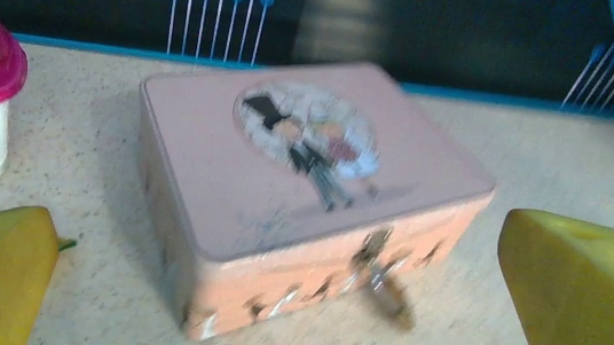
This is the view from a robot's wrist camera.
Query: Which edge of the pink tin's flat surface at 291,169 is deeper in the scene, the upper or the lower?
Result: the upper edge
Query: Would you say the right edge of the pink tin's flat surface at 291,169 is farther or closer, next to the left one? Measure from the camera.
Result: farther
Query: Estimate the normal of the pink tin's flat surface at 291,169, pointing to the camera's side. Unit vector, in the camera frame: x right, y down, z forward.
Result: (0.27, -0.68, -0.68)
